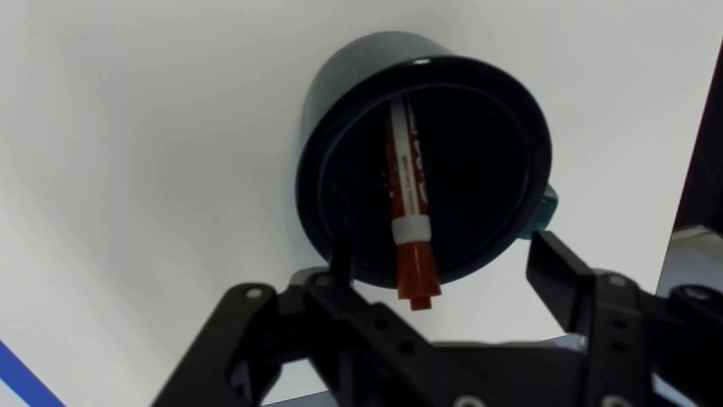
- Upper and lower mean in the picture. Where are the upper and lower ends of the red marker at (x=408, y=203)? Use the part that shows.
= (x=397, y=96) and (x=420, y=309)
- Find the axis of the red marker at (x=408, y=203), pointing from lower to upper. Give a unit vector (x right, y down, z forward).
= x=-0.07, y=-0.96, z=0.28
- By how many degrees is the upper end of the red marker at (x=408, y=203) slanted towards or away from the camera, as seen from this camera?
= 17° away
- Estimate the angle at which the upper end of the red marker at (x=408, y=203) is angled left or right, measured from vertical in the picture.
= 6° left
